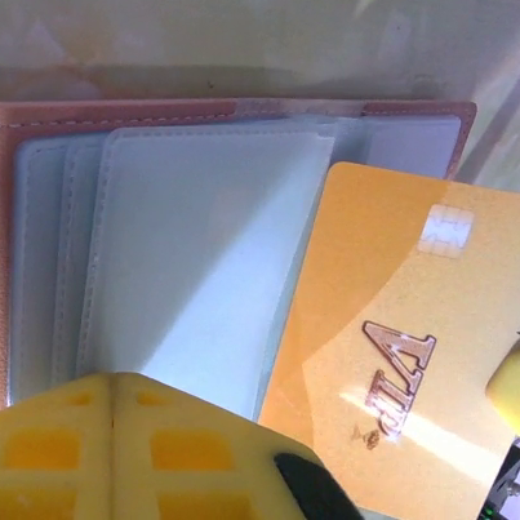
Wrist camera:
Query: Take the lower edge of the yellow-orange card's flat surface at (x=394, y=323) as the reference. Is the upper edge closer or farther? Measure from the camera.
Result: Closer
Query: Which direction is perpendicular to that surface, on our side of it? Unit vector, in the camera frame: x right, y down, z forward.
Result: (-0.19, 0.28, -0.94)
